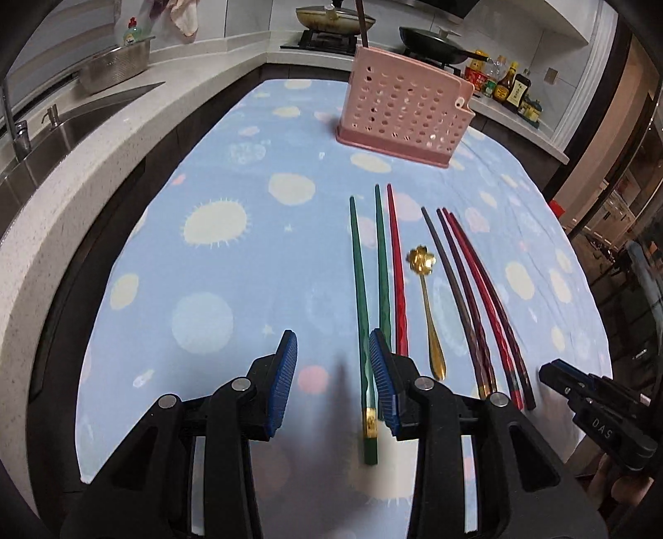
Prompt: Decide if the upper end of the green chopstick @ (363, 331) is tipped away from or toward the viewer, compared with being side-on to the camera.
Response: Away

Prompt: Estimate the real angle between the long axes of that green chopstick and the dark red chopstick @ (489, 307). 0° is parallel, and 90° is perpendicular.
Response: 6 degrees

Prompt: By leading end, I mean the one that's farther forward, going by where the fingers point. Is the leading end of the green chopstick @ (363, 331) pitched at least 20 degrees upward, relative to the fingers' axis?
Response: Yep

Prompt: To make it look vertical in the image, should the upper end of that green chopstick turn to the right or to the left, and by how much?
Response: Turn it 4 degrees right

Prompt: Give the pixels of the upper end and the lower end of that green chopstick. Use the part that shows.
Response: (351, 197) and (370, 465)

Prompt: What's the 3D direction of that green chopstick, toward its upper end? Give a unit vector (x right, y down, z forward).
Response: (-0.02, -0.83, 0.56)

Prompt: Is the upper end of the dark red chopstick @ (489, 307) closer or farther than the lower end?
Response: Farther

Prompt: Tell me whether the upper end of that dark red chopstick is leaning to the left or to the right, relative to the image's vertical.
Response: Left

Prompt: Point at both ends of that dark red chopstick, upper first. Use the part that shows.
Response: (444, 207) and (518, 411)

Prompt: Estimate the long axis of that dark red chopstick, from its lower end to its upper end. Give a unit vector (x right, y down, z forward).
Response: (-0.11, -0.83, 0.54)

